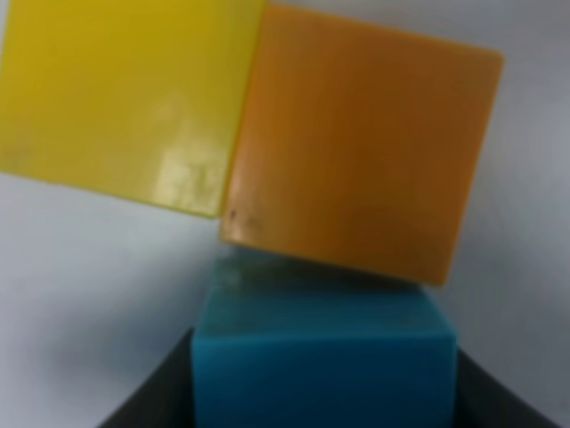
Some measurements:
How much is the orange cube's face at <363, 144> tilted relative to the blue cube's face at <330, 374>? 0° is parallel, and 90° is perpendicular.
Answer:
2 deg
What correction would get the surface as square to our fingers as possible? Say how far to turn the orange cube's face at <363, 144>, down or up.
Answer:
turn it down by 13 deg
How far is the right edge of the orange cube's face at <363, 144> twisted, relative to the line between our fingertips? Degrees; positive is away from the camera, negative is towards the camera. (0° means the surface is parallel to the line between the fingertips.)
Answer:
-2
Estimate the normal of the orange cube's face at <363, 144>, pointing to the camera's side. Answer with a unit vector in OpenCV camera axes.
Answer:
(0.00, 0.16, -0.99)
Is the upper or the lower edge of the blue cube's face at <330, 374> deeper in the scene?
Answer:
lower
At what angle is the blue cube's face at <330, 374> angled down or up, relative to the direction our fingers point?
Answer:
up by 14 deg
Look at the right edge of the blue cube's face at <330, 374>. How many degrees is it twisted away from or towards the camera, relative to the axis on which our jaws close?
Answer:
0 deg
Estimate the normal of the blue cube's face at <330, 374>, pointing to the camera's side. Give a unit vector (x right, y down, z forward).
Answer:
(0.03, 0.16, -0.99)
